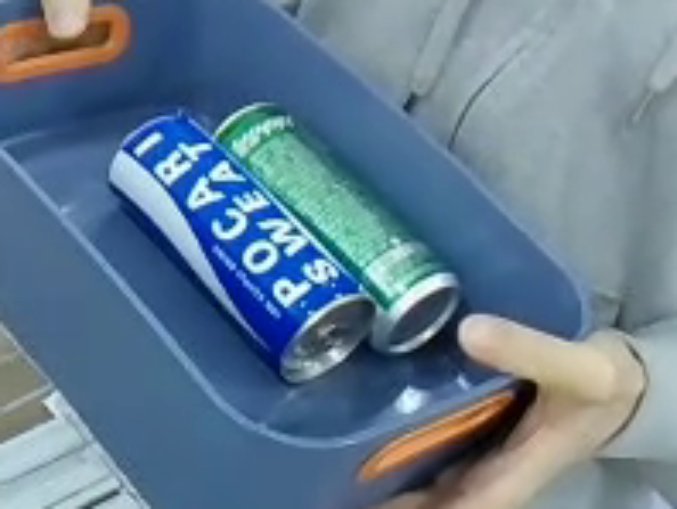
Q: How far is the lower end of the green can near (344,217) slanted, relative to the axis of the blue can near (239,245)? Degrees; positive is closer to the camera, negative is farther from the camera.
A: -1
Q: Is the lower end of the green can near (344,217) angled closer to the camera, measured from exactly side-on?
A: yes
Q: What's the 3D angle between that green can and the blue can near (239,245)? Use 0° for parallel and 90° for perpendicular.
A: 2°
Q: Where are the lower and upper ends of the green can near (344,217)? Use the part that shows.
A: (448,325) and (236,112)
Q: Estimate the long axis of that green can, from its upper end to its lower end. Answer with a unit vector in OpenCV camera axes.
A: x=0.63, y=0.67, z=-0.38
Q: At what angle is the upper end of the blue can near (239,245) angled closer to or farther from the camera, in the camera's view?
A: 28° farther
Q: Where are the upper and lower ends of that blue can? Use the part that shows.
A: (129,136) and (346,357)
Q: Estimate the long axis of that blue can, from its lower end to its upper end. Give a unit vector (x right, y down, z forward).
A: x=-0.63, y=-0.66, z=0.41
